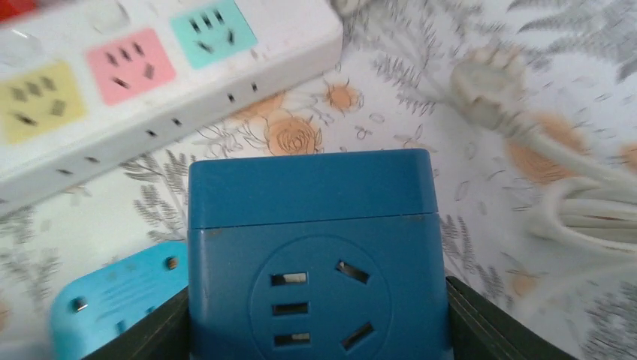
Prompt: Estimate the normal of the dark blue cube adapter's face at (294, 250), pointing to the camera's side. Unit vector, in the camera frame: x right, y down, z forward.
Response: [0.06, -0.13, -0.99]

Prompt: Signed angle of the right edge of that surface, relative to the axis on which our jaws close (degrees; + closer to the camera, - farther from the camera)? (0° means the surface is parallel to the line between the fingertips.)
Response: -6

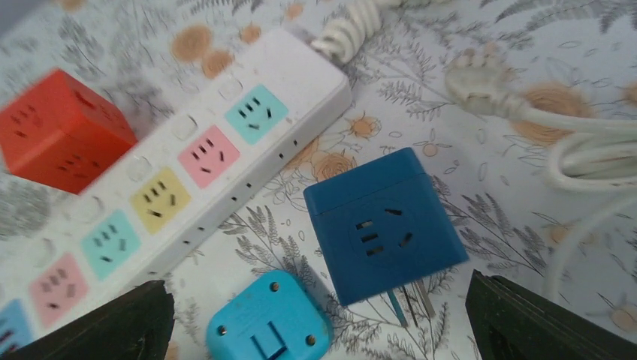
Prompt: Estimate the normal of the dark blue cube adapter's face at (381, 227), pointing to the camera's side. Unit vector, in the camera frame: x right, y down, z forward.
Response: [-0.18, -0.31, -0.93]

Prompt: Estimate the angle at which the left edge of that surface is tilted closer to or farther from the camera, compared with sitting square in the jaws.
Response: 8 degrees farther

